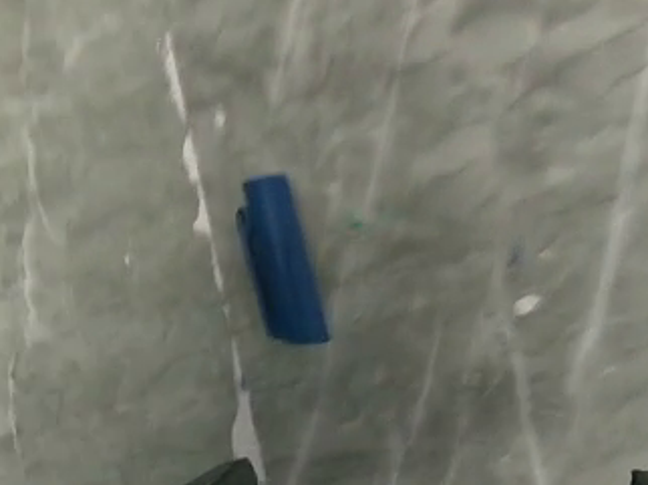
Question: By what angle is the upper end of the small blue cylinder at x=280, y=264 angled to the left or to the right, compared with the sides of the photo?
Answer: 14° left

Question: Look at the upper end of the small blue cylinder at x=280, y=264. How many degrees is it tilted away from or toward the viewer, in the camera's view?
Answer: 4° toward

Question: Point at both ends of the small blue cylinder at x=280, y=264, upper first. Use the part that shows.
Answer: x=258, y=176 and x=300, y=349

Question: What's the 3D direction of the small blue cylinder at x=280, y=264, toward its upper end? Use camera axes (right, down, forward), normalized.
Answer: [-0.21, -0.98, -0.06]

